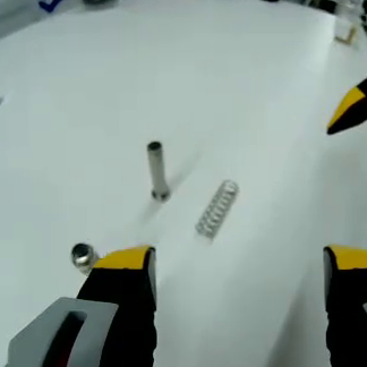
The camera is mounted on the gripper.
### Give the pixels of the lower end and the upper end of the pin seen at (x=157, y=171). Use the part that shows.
(x=162, y=201) and (x=153, y=141)

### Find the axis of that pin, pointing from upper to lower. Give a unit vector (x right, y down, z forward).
[0.02, 0.61, 0.79]

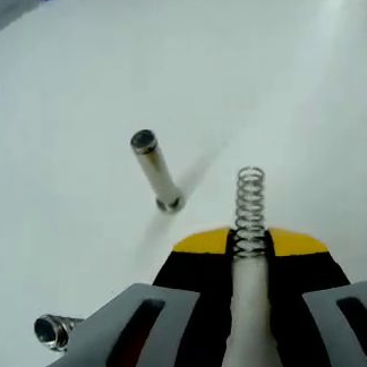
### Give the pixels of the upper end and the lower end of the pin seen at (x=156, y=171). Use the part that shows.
(x=138, y=131) and (x=176, y=211)

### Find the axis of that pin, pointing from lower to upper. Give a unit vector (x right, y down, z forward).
[-0.17, -0.49, -0.85]

